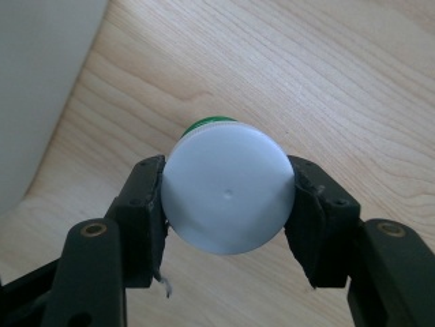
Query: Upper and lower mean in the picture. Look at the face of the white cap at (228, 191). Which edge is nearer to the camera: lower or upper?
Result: Upper.
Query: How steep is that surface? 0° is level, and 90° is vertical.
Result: 5 deg.
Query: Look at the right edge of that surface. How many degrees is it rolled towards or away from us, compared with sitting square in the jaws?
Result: Towards by 2 deg.
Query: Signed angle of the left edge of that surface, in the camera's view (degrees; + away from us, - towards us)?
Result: -4
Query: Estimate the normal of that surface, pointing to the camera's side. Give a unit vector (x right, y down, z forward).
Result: [0.04, 0.12, -0.99]
